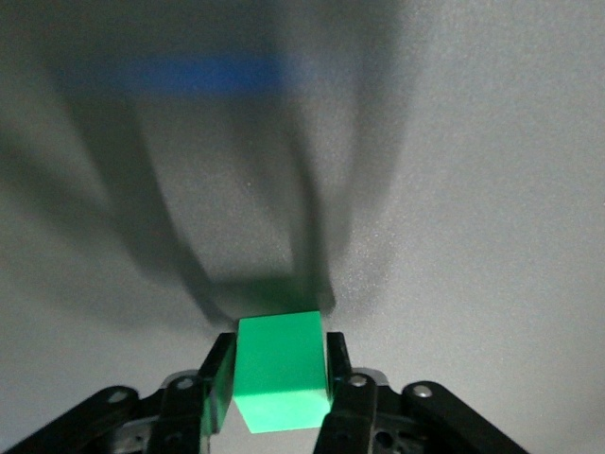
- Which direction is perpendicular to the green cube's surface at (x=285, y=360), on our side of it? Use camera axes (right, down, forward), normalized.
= x=-0.09, y=-0.73, z=-0.68
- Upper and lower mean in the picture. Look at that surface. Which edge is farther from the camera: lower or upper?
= Upper.
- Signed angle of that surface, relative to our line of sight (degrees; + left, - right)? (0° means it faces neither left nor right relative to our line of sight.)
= 8
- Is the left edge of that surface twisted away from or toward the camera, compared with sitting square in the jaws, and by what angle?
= 4° away.
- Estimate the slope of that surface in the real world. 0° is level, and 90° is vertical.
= 87°.
